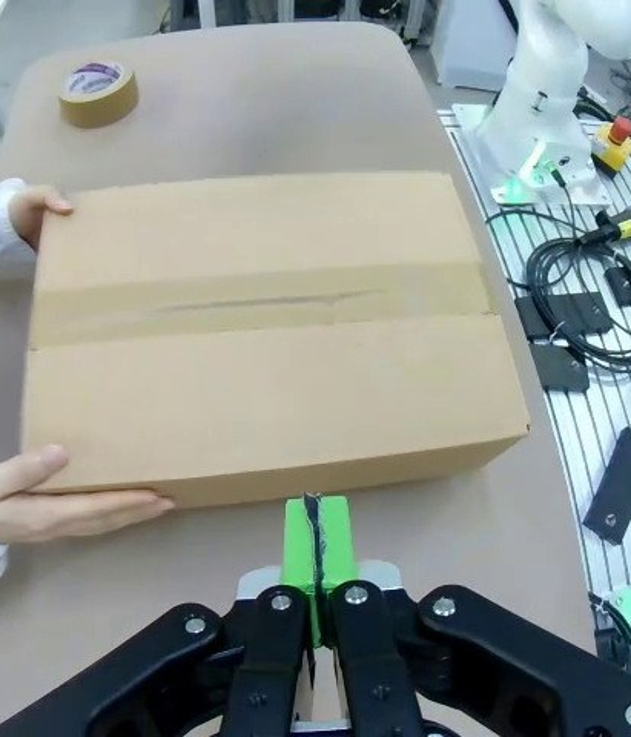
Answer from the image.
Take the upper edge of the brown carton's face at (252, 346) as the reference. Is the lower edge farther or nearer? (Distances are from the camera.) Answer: nearer
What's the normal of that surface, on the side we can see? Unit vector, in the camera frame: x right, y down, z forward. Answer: (0.14, -0.35, -0.93)
